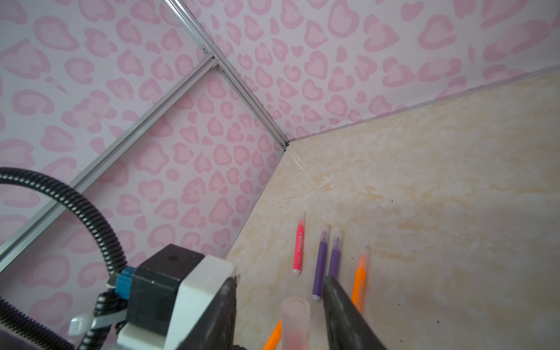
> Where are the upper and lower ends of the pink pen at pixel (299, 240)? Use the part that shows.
(302, 210) and (296, 273)
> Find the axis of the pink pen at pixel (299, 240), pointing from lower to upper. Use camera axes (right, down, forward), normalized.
[0.17, -0.66, 0.74]
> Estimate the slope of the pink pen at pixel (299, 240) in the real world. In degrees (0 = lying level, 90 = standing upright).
3 degrees
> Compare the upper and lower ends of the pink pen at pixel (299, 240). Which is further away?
The upper end
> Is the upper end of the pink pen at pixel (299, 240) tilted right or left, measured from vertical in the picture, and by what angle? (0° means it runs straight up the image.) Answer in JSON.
{"direction": "right", "degrees": 6}
